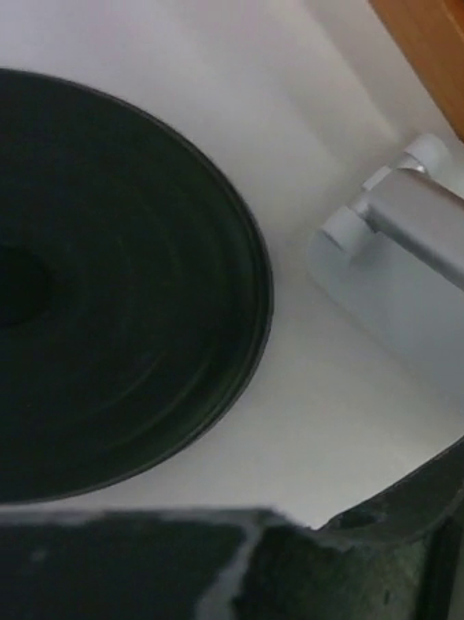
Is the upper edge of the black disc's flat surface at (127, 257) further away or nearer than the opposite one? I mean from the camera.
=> further away
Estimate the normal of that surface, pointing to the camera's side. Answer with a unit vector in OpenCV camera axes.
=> [-0.02, -0.09, -1.00]
